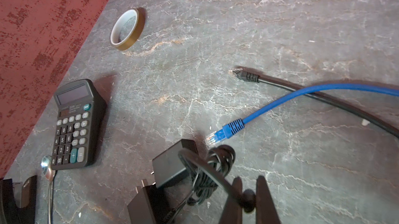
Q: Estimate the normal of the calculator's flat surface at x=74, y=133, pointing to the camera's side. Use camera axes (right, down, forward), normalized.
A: (-0.60, -0.10, -0.80)
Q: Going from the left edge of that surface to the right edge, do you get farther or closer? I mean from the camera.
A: closer
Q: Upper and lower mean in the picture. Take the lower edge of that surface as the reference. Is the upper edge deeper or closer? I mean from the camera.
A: deeper
